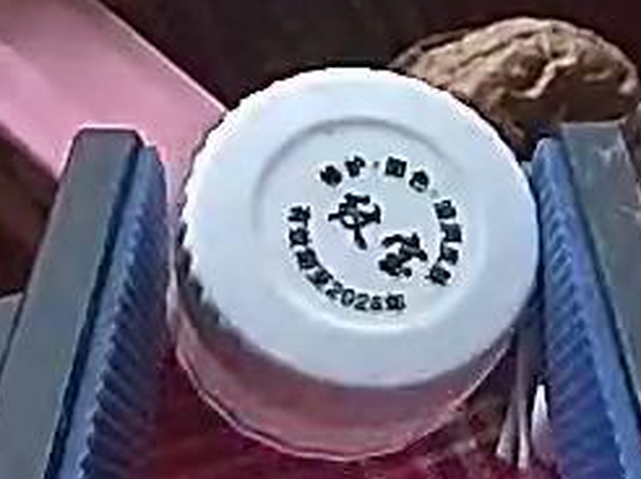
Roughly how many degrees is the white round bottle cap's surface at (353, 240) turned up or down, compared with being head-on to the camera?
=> 21 degrees up
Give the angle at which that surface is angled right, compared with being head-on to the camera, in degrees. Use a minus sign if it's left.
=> 9
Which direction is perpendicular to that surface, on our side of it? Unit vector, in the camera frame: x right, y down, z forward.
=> x=0.13, y=-0.36, z=-0.92
